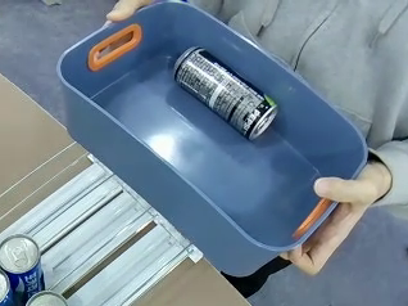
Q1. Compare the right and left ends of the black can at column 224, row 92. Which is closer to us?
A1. Right

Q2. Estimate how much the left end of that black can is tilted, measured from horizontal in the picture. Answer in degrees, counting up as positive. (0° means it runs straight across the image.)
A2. 38

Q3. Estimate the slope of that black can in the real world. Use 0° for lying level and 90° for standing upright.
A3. 0 degrees

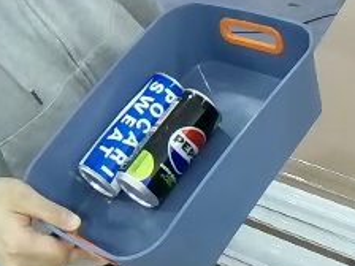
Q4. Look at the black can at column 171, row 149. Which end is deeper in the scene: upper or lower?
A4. Upper

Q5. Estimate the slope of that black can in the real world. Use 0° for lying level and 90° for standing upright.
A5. 1 degree

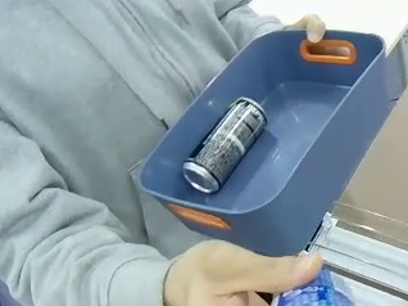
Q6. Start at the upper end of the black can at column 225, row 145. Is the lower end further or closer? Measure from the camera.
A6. Closer

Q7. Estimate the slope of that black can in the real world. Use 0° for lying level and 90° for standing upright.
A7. 1 degree

